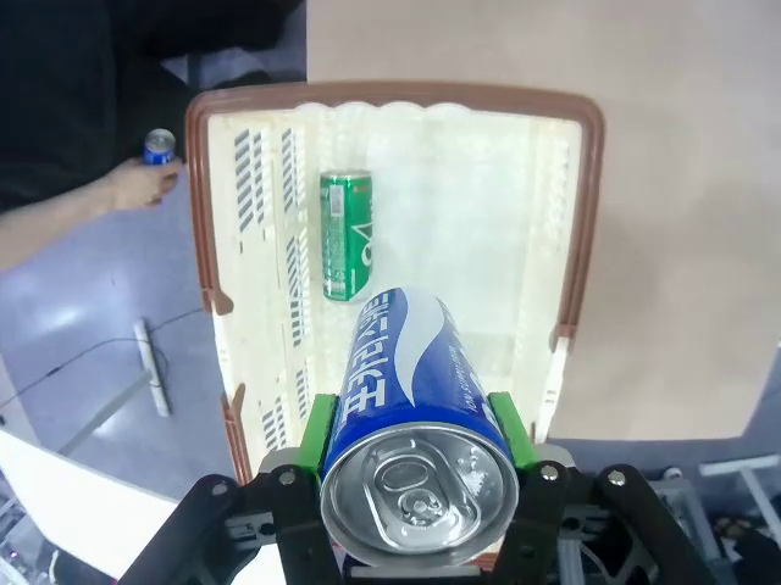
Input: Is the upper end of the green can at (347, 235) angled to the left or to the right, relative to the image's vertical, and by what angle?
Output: 0 deg.
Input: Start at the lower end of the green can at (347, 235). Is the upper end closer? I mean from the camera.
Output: Yes.
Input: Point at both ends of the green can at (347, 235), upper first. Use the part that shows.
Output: (347, 169) and (347, 300)
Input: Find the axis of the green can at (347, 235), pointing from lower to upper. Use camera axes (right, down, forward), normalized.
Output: [0.03, -0.93, -0.37]
